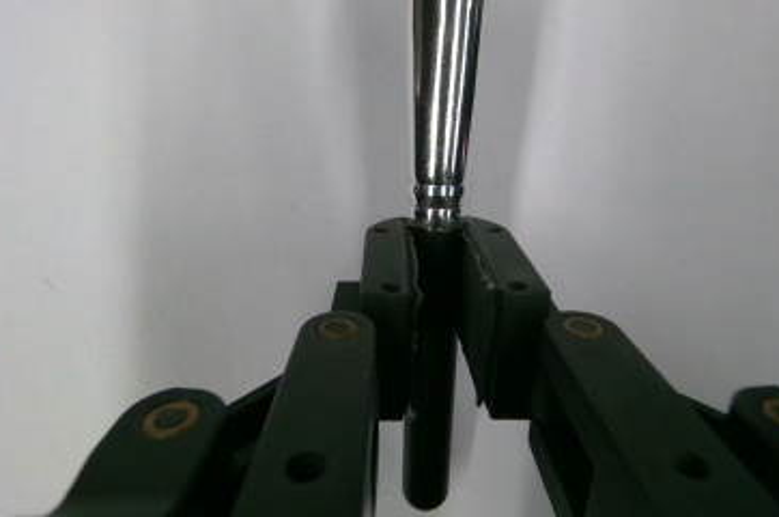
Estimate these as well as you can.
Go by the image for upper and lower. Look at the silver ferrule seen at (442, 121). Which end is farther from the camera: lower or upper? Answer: the lower end
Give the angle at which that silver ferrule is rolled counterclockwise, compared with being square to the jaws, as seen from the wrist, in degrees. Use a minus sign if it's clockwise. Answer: -1
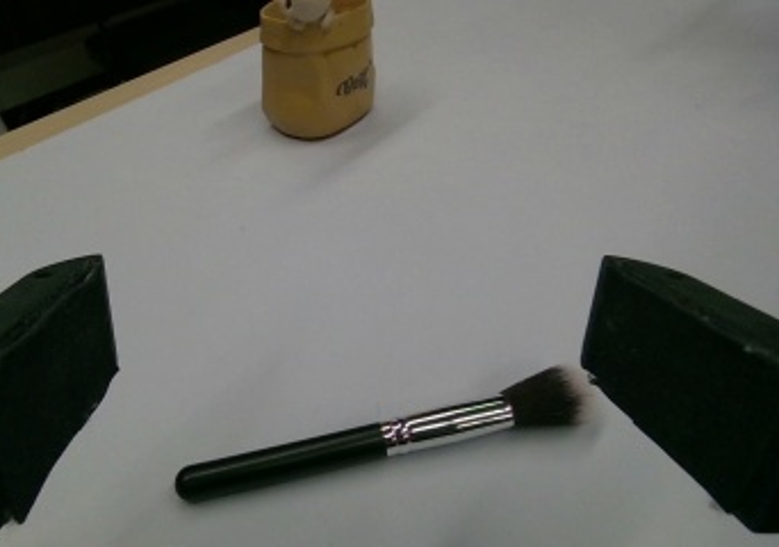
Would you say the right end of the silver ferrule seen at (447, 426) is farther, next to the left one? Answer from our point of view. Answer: yes
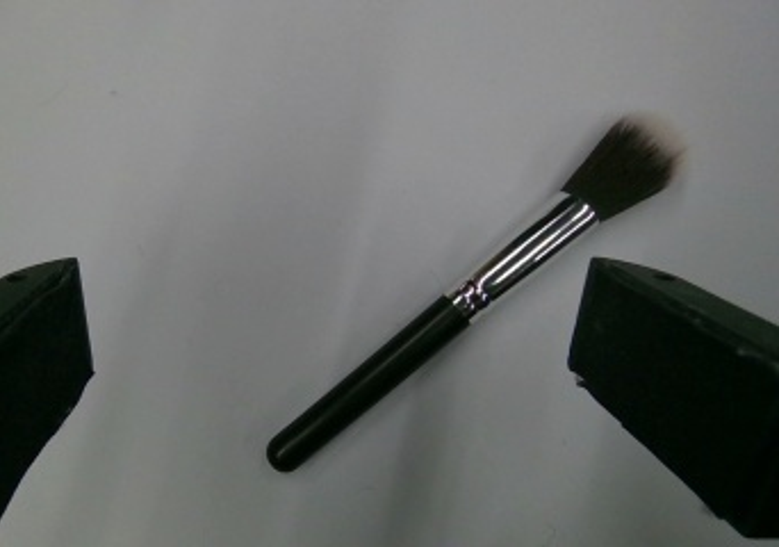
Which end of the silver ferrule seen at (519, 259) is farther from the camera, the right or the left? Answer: the right end
